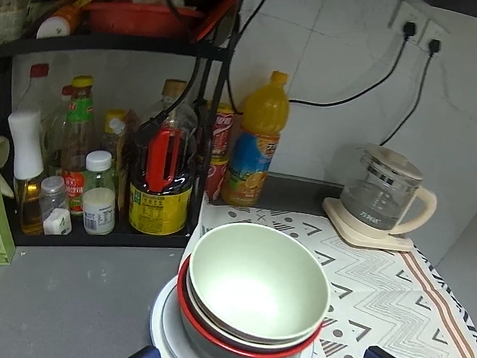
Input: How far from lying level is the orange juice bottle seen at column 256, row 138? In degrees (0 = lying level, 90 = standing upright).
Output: 83 degrees
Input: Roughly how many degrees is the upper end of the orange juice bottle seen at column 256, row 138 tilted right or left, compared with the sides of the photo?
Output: Right by 18 degrees
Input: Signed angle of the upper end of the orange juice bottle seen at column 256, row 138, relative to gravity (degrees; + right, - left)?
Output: 0
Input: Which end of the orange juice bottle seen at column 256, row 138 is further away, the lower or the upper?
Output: The lower end
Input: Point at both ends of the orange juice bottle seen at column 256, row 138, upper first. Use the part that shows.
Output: column 279, row 71 and column 235, row 205
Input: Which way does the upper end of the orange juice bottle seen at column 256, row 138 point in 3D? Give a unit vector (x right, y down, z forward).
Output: [0.26, -0.89, -0.37]
